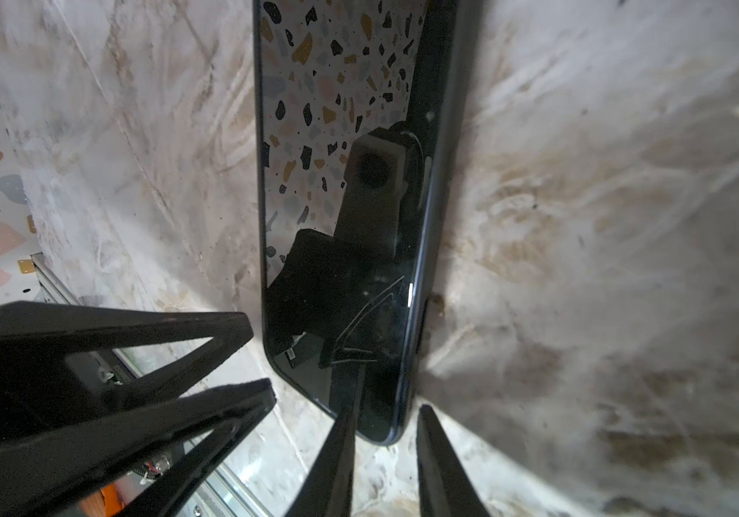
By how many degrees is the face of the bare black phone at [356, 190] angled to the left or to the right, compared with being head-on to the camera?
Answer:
to the left by 36 deg
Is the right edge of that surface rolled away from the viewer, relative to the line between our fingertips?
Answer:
no
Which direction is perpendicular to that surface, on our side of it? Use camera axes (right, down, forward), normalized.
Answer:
[-0.55, 0.21, -0.81]
